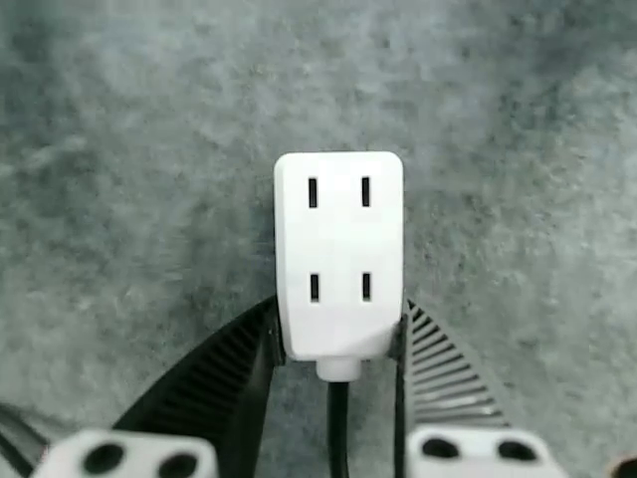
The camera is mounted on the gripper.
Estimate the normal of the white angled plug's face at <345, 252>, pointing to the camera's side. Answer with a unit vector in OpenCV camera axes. [-0.08, 0.20, -0.98]
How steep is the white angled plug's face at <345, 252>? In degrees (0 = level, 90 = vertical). 9 deg
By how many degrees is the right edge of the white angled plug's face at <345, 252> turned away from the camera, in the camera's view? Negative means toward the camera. -1
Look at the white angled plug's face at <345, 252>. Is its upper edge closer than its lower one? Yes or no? yes
